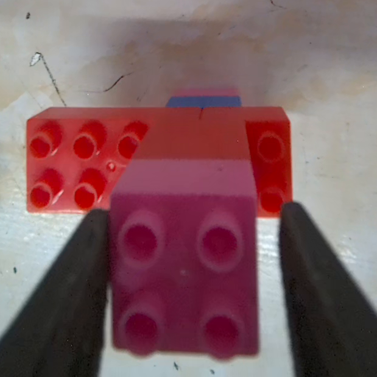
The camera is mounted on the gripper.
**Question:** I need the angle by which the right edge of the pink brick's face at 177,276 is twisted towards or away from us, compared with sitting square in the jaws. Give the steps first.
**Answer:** Normal (right, down, forward): [-0.08, 0.33, -0.94]
Line between the fingertips: [1.00, 0.01, -0.01]
Result: 4° towards.

